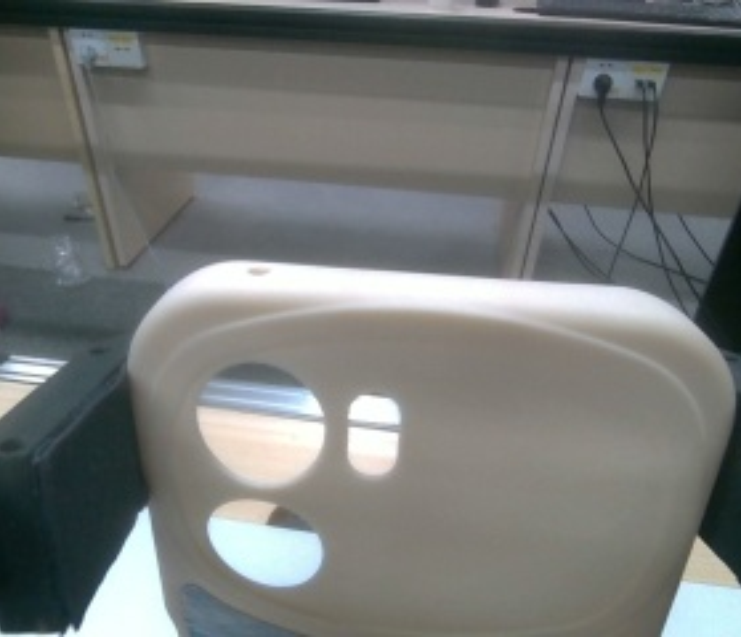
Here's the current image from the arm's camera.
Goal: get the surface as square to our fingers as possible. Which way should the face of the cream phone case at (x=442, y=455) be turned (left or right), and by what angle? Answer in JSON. {"turn": "right", "degrees": 8}
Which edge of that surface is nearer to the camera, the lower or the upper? upper
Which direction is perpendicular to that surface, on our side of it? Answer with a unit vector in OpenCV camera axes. [-0.10, 0.29, -0.95]
